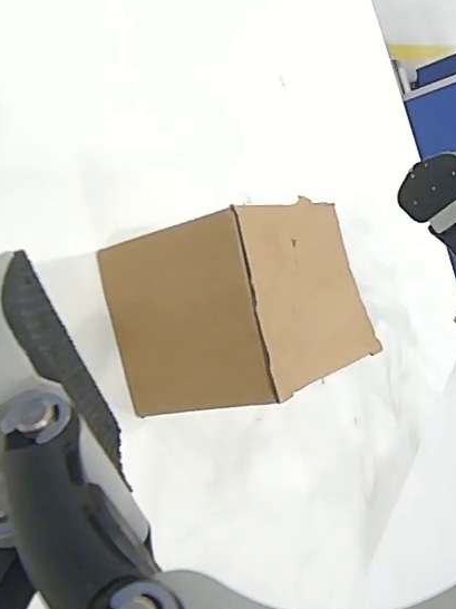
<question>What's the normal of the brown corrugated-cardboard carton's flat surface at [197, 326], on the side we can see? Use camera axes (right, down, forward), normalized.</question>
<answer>x=-0.58, y=0.13, z=-0.81</answer>
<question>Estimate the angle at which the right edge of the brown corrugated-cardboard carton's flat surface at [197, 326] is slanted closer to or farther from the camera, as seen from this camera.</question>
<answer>39 deg closer.</answer>
